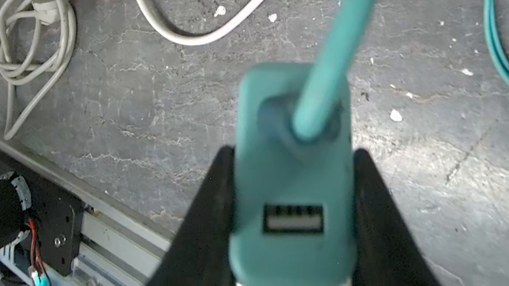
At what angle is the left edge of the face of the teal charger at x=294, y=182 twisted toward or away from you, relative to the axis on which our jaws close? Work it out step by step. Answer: Normal (right, down, forward): [-0.07, 0.15, -0.99]
Line between the fingertips: [1.00, 0.02, -0.09]
Result: 2° toward.
